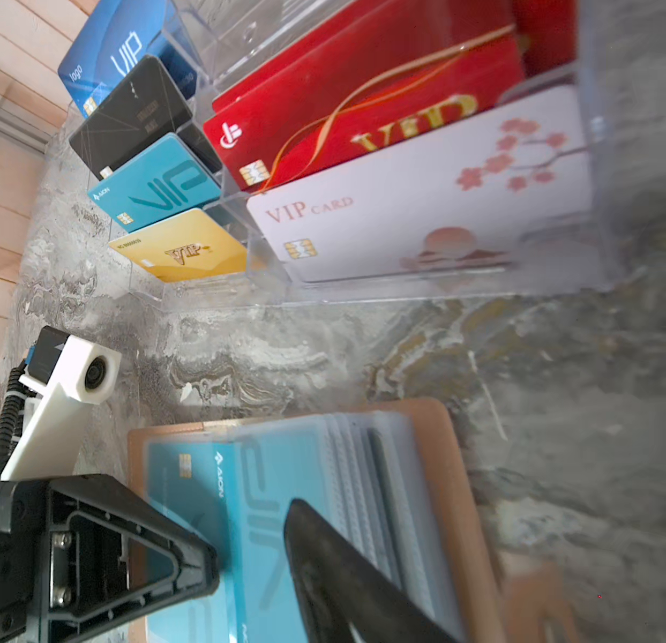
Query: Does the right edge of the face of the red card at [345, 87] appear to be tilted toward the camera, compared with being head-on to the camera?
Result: yes
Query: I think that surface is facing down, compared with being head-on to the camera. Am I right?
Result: yes
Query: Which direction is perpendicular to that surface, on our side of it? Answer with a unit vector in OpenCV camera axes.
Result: (-0.30, 0.76, -0.57)
